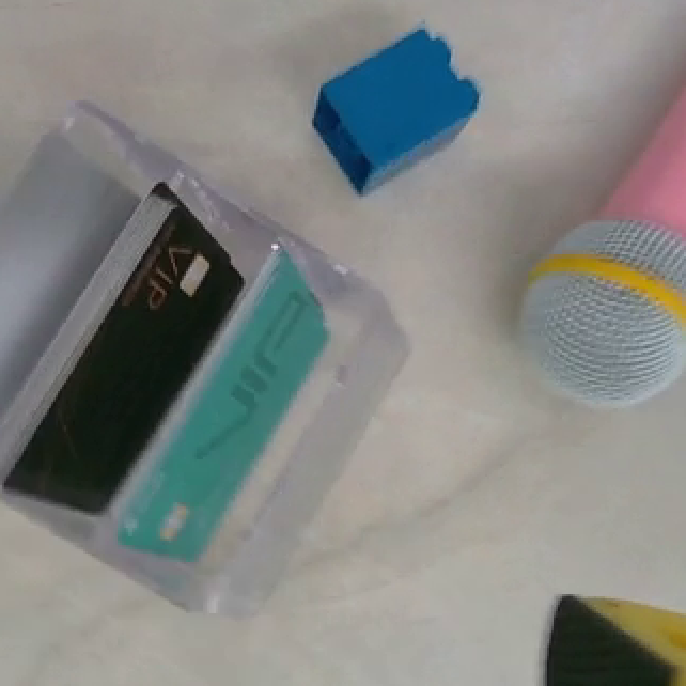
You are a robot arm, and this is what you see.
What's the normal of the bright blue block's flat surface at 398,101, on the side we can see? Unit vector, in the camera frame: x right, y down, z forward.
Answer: (0.14, -0.08, -0.99)
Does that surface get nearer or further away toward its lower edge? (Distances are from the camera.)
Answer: Nearer
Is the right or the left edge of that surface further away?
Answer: Right
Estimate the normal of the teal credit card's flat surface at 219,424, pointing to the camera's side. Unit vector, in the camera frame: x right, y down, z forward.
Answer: (0.82, 0.40, -0.42)
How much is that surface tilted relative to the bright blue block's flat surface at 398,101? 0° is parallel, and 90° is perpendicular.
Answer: 60 deg
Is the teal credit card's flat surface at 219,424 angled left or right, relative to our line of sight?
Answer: Right
